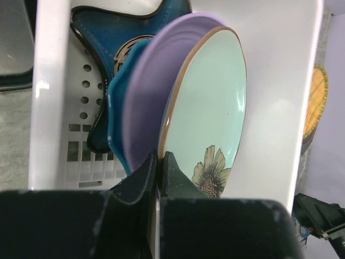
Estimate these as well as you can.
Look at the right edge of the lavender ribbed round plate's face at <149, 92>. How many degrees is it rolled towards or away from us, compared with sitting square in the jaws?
away by 45 degrees
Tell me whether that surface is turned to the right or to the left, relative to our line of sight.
right
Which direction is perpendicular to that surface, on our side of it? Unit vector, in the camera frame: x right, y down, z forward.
[0.70, 0.15, -0.70]
